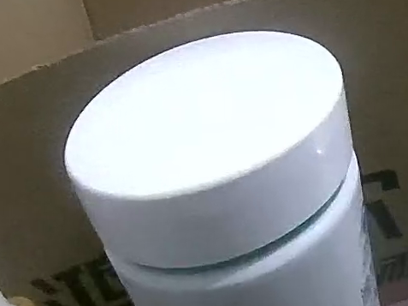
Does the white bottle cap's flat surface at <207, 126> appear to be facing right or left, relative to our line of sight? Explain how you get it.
Normal (right, down, forward): [-0.26, -0.78, -0.58]
Result: left
